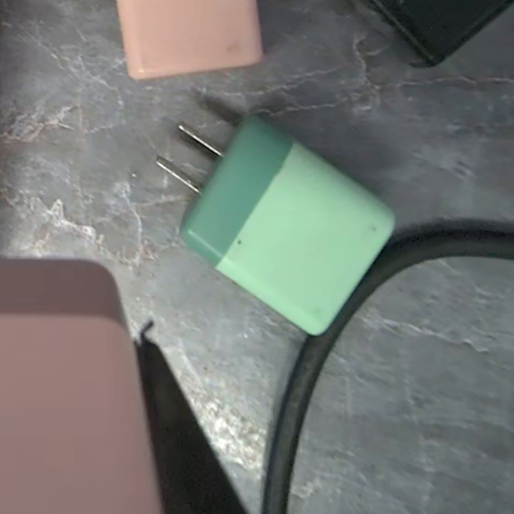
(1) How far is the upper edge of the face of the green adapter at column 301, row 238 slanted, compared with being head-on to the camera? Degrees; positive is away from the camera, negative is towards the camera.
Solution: -16
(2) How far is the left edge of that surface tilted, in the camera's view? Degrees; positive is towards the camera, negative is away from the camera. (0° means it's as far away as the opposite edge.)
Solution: 7
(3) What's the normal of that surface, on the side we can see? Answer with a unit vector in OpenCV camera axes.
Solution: (0.06, 0.30, -0.95)
